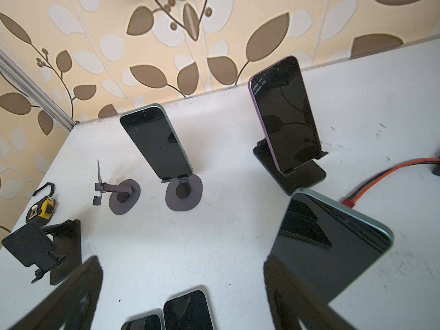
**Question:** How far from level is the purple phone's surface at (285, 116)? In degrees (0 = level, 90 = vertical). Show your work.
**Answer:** Normal (right, down, forward): (0.27, 0.28, -0.92)
Up: (-0.19, -0.55, -0.81)
Result: 57 degrees

